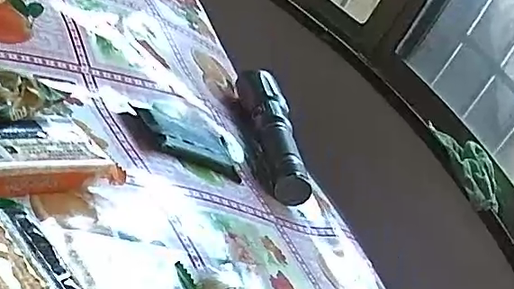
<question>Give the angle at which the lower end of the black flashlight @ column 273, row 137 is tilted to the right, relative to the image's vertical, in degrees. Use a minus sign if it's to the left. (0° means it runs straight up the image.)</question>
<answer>18</answer>
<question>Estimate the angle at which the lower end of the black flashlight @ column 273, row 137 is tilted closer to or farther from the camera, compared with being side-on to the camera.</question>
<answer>closer by 48 degrees</answer>
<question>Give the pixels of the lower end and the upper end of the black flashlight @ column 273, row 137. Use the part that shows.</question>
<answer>column 293, row 207 and column 248, row 69</answer>
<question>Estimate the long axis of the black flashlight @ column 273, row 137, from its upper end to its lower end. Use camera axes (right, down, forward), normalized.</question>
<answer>x=0.16, y=0.66, z=-0.73</answer>
